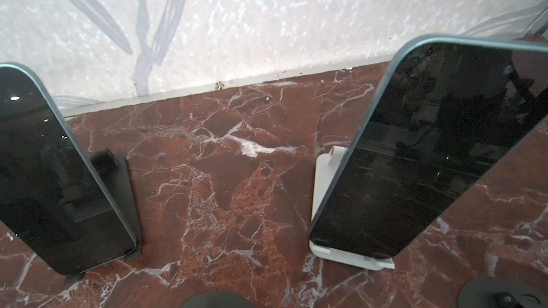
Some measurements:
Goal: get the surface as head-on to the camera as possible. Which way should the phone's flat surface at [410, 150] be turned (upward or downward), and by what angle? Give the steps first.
Normal (right, down, forward): x=-0.08, y=0.56, z=-0.83
Result: turn it upward by 36 degrees
